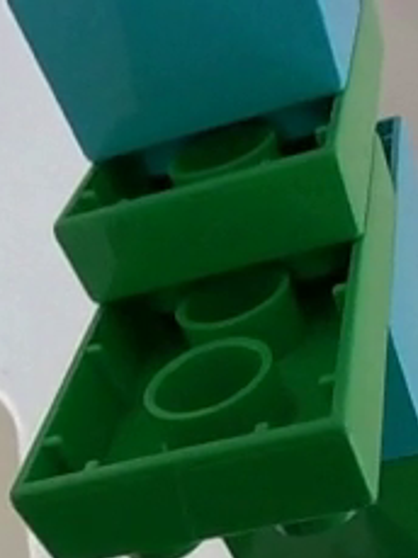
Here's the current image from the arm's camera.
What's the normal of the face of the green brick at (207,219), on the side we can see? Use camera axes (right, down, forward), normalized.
(-0.24, 0.40, -0.89)
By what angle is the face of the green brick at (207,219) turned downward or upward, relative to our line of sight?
21 degrees down
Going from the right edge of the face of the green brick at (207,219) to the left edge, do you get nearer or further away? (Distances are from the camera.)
Further away
